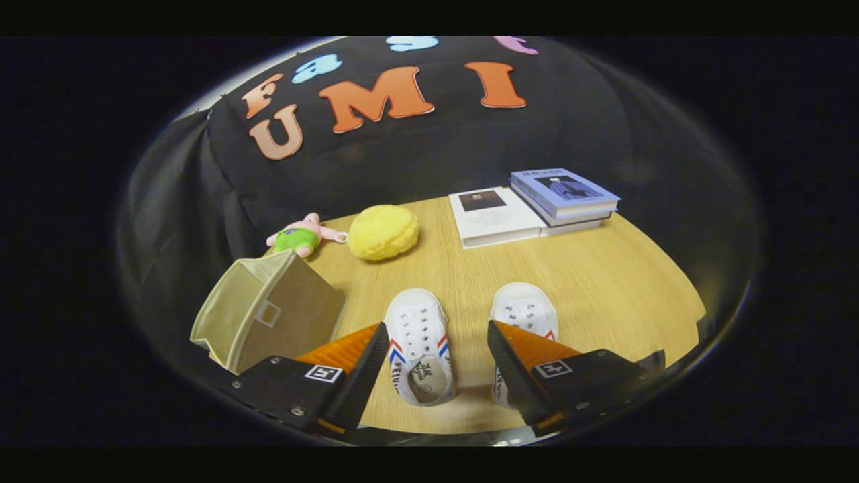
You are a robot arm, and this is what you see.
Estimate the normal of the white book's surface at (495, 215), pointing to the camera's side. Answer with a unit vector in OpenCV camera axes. [-0.21, -0.81, -0.55]
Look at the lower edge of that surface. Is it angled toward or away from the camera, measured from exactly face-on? toward
